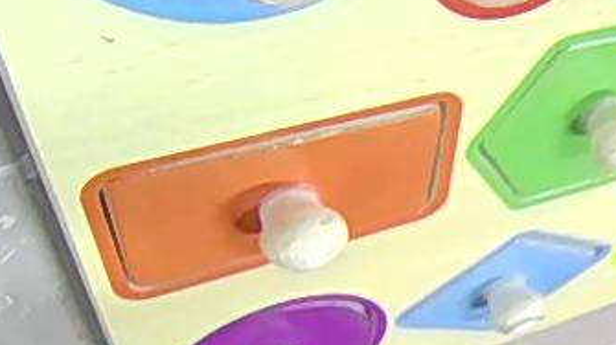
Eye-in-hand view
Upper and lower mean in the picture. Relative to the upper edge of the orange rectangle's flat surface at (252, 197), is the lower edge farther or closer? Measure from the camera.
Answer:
Farther
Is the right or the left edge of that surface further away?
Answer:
Right
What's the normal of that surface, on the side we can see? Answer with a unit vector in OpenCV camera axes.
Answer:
(0.39, 0.76, -0.53)
